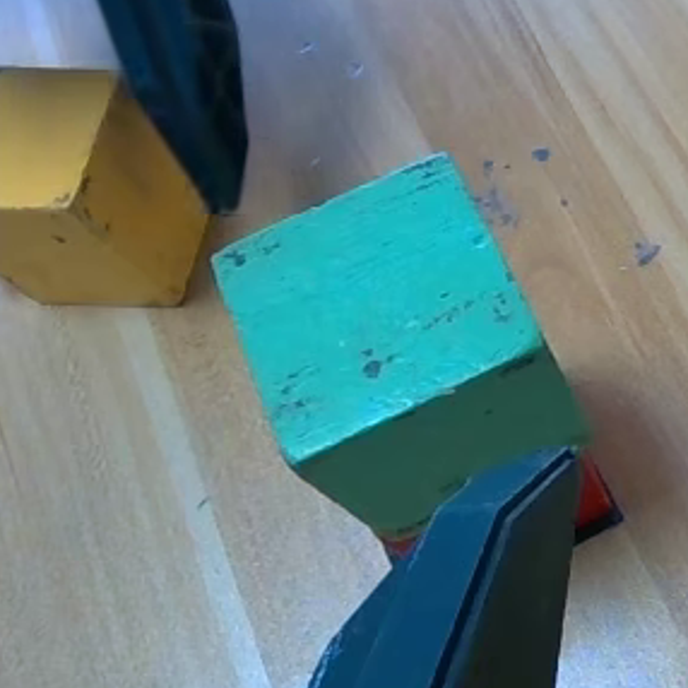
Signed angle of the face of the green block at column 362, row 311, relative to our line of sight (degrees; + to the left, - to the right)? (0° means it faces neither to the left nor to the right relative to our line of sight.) 23
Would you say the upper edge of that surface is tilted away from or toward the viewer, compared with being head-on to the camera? away
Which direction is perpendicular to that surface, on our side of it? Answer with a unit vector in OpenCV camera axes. x=-0.36, y=-0.47, z=-0.80
